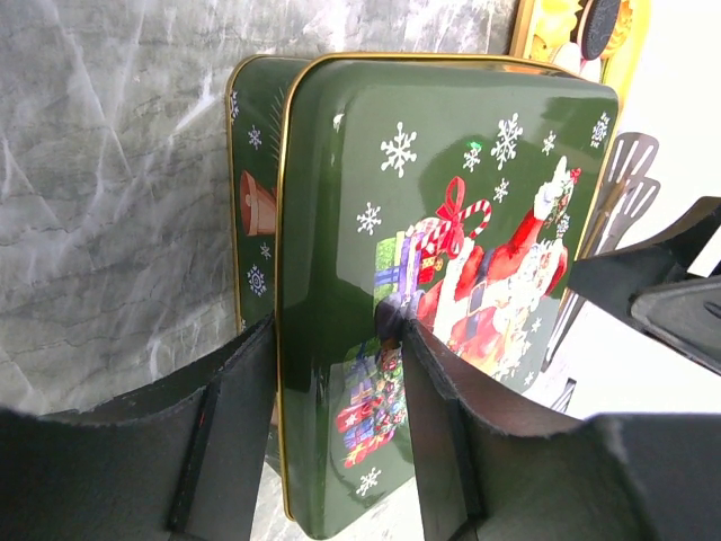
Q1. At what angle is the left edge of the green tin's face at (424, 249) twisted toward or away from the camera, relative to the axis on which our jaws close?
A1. 40 deg toward the camera

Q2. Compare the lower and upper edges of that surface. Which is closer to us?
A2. The upper edge

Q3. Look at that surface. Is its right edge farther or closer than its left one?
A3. Farther

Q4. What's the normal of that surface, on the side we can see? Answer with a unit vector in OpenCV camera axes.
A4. x=0.64, y=0.35, z=-0.68

